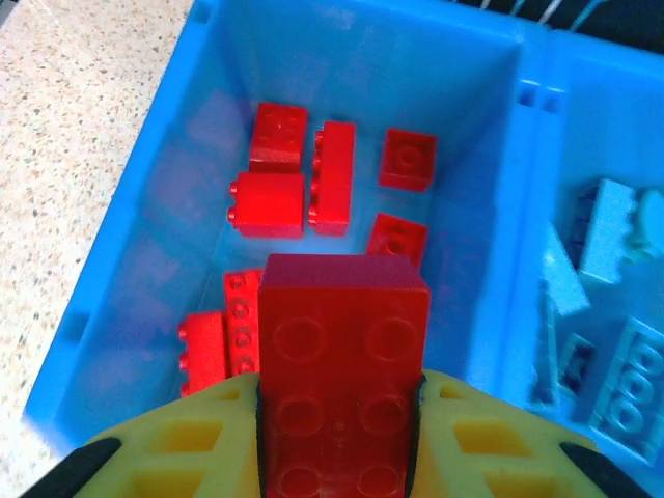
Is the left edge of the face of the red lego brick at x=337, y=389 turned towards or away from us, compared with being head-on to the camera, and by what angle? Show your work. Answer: Normal (right, down, forward): [0.07, 0.21, -0.97]
Result: 5 degrees towards us
